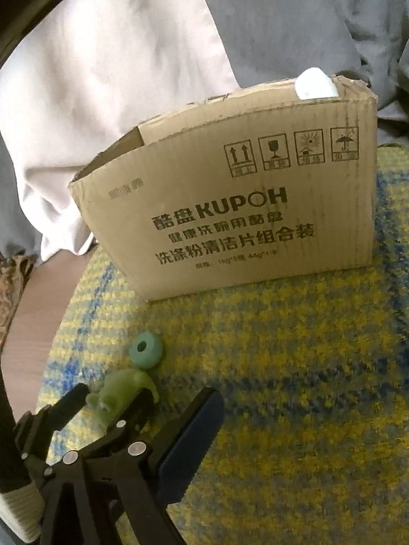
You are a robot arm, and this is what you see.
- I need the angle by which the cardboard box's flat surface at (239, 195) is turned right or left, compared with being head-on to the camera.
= Left by 8 deg.
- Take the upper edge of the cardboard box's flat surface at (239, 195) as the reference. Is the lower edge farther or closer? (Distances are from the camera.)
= Farther.
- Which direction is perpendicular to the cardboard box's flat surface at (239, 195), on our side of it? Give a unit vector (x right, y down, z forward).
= (-0.16, 0.74, -0.66)
